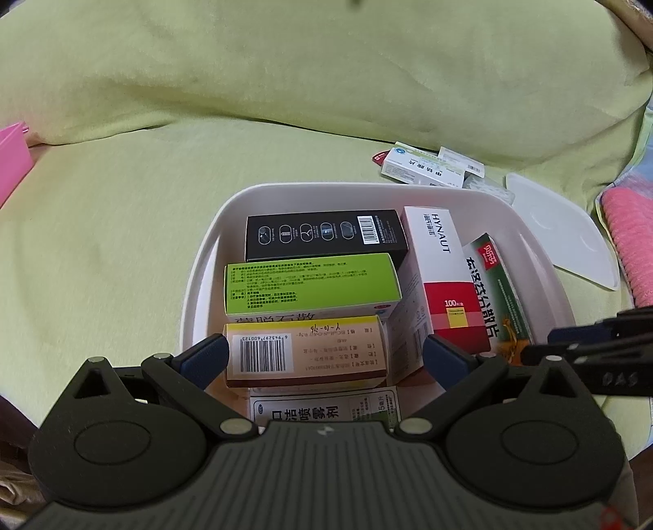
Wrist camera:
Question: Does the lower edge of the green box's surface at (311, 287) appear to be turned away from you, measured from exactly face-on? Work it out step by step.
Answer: Normal (right, down, forward): [0.09, -0.51, -0.85]
Result: no

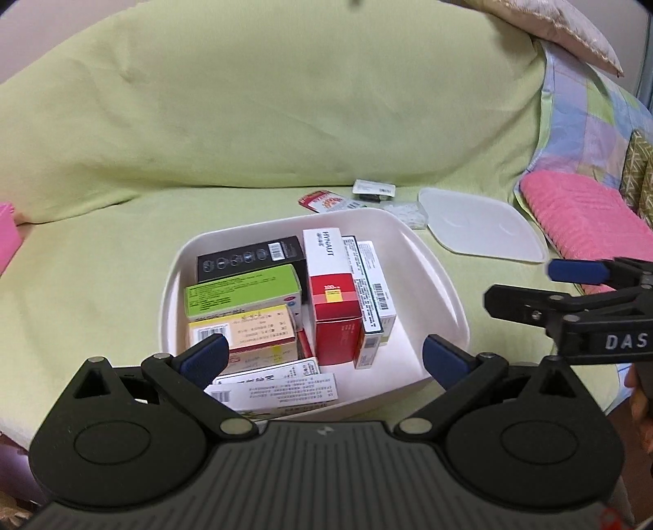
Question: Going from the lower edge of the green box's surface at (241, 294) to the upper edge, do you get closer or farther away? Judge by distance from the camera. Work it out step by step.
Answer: Normal (right, down, forward): [0.05, -0.65, -0.76]
Result: farther away

